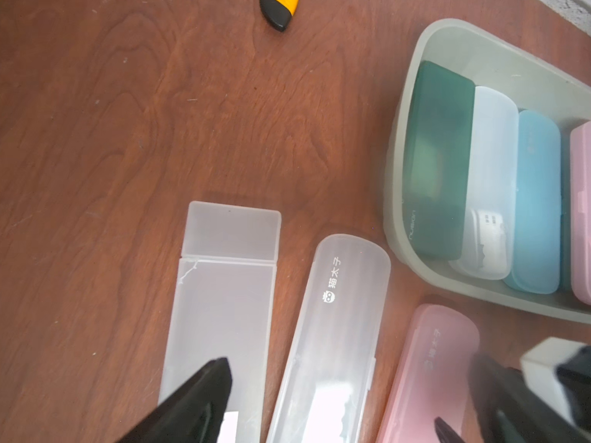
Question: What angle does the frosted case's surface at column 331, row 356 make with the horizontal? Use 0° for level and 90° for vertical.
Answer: 3 degrees.

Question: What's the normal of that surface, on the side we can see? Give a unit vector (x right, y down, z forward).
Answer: (0.04, -0.10, -0.99)

